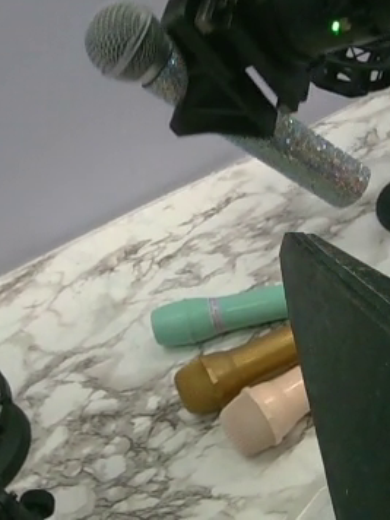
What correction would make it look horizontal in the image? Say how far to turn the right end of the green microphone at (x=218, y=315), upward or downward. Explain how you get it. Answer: Ends: right (x=286, y=301); left (x=152, y=330)
Result: Turn it downward by 12 deg
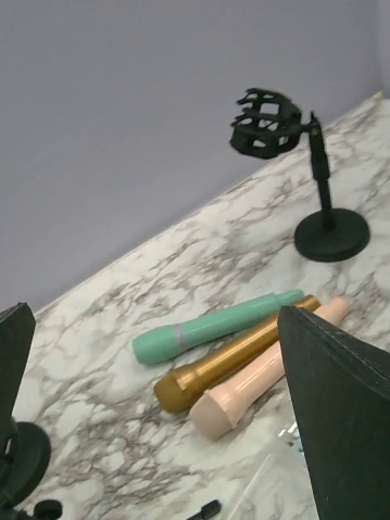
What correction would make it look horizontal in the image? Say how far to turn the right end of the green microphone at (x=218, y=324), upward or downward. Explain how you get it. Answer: Ends: right (x=303, y=292); left (x=134, y=354)
Result: Turn it downward by 20 deg
